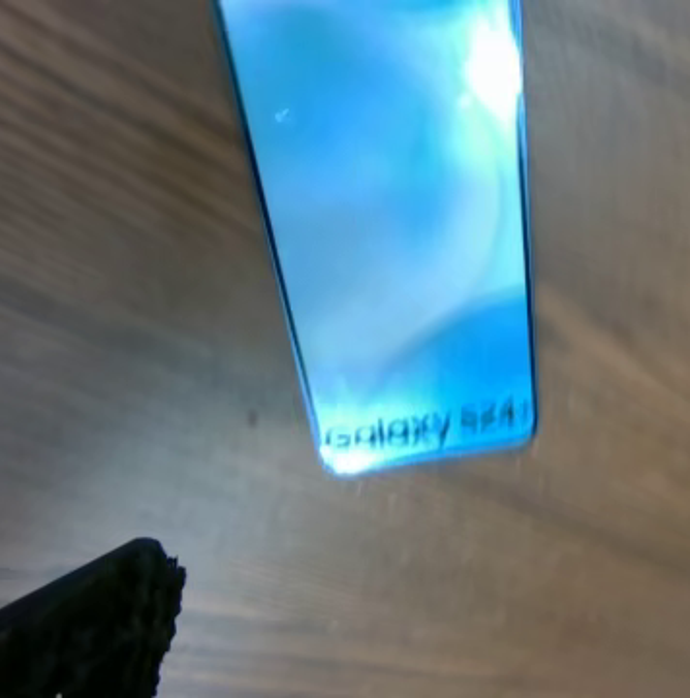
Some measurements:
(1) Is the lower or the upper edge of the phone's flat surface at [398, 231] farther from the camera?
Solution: Lower.
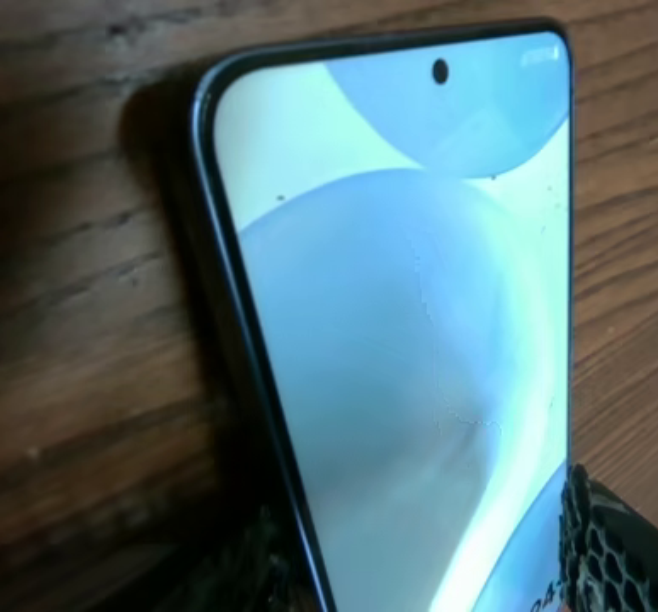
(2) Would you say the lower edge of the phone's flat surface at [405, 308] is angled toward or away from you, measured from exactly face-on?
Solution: Away.
